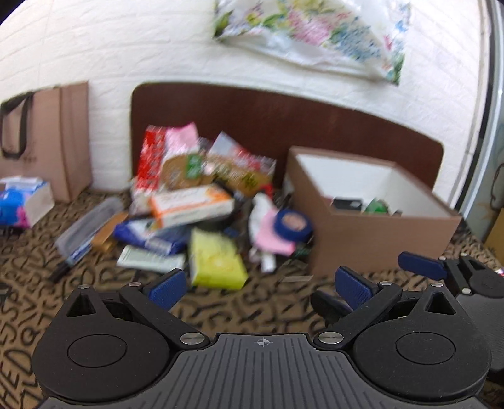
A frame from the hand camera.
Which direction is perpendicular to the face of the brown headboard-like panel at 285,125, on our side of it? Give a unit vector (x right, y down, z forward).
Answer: x=0.08, y=0.41, z=-0.91
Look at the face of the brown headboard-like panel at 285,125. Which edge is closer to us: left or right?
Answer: left
